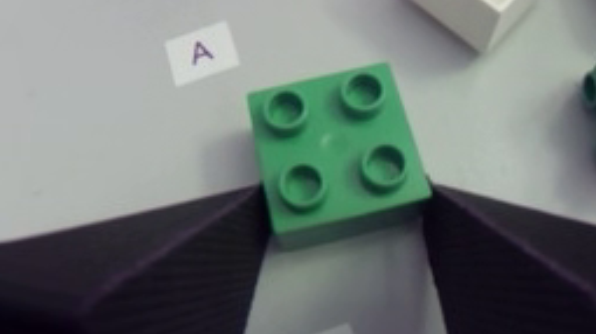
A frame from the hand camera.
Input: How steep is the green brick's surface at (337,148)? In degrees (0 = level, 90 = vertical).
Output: 3 degrees
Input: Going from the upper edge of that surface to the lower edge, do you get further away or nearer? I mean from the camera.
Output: Nearer
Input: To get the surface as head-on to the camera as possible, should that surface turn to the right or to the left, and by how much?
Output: 0 degrees
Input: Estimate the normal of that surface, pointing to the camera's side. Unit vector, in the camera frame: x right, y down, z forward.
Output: x=-0.08, y=-0.27, z=-0.96
